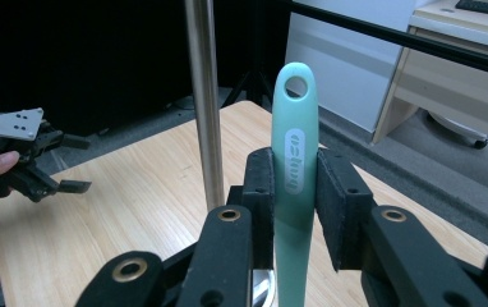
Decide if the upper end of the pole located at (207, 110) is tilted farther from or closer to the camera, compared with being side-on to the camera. closer to the camera
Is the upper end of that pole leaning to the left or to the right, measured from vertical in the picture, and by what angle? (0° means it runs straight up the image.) 5° to the left
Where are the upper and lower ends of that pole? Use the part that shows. (196, 0) and (216, 209)
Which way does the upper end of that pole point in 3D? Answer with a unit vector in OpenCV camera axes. (0.00, -0.78, -0.62)
